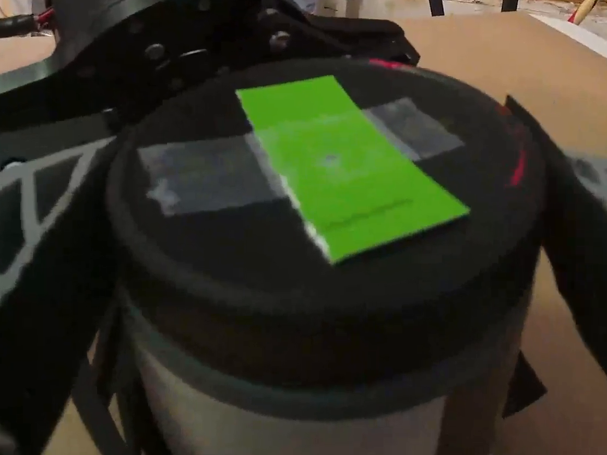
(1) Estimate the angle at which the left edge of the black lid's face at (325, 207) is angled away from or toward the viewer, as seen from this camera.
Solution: away by 1°
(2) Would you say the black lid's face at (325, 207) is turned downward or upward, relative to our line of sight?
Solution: up
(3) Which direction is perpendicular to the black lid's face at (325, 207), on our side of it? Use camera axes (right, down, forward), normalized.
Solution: [-0.03, -0.67, -0.74]
